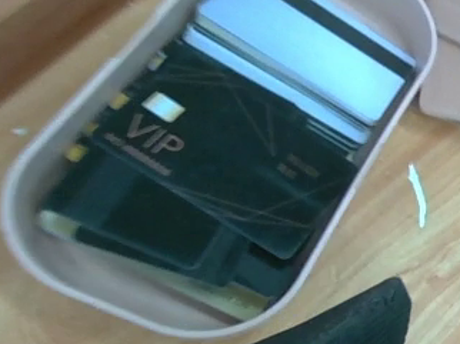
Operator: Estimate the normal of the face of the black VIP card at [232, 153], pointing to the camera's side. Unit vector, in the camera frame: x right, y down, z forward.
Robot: (0.03, -0.37, -0.93)
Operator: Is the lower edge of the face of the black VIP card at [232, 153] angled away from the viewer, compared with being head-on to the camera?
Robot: nope
